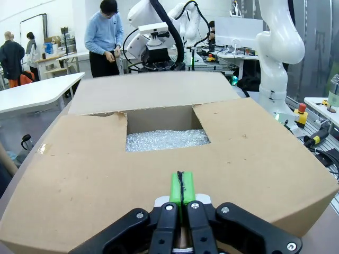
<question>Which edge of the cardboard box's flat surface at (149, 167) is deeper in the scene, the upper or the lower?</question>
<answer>the upper edge</answer>
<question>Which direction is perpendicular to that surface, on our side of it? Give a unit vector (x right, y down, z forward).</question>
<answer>(-0.03, -0.87, -0.49)</answer>
